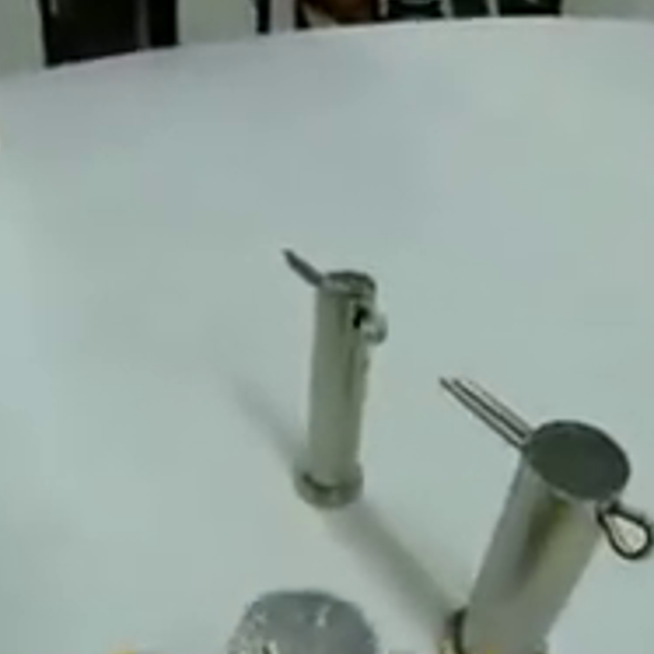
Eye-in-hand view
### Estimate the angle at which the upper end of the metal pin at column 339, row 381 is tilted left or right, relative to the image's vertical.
right by 5°

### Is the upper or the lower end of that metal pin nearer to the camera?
upper

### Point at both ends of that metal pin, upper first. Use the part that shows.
column 349, row 257 and column 326, row 506

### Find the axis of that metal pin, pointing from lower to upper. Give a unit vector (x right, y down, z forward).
x=0.06, y=-0.82, z=-0.57

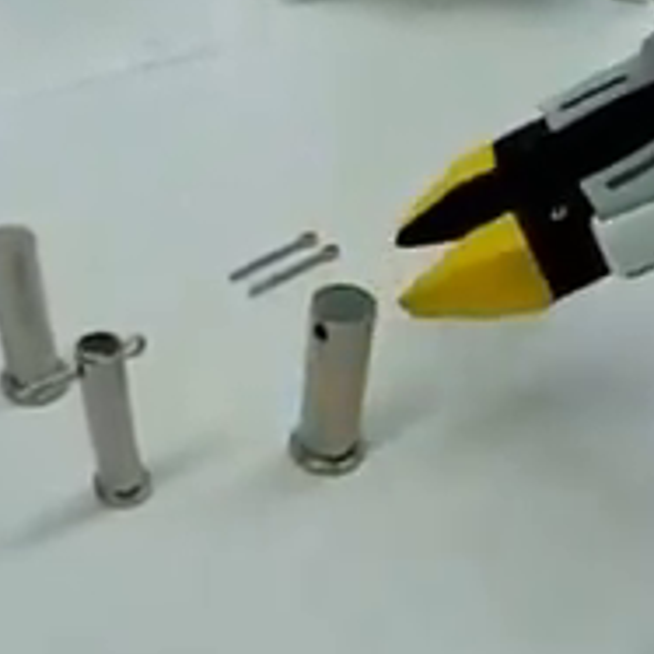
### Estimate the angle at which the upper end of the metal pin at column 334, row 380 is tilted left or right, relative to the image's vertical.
right by 6°

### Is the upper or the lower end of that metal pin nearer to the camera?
upper

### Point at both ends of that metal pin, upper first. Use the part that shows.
column 344, row 286 and column 323, row 474

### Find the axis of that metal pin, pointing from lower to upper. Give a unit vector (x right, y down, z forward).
x=0.06, y=-0.76, z=-0.64

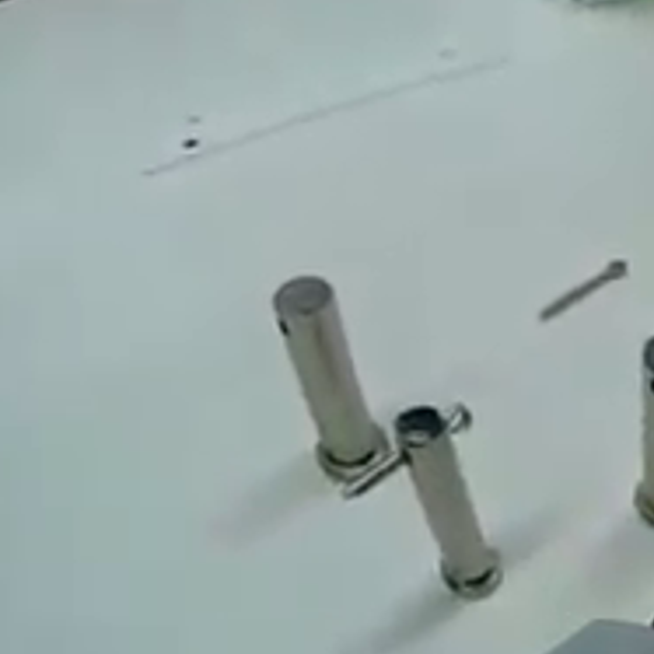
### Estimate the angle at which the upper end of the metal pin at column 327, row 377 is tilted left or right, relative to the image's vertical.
left by 18°

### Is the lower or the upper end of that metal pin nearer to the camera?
upper

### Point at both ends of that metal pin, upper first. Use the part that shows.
column 298, row 277 and column 362, row 475

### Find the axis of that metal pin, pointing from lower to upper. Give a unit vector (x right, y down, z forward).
x=-0.20, y=-0.79, z=-0.58

